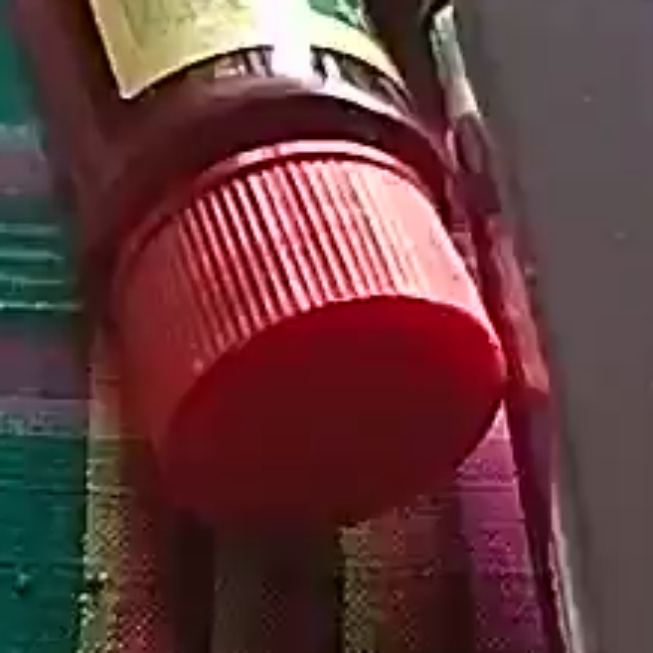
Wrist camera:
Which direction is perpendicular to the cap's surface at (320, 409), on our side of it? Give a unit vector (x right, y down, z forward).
[0.26, 0.67, -0.69]
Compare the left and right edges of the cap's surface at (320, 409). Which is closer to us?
Left.
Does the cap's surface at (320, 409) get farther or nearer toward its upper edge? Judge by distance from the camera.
Nearer.
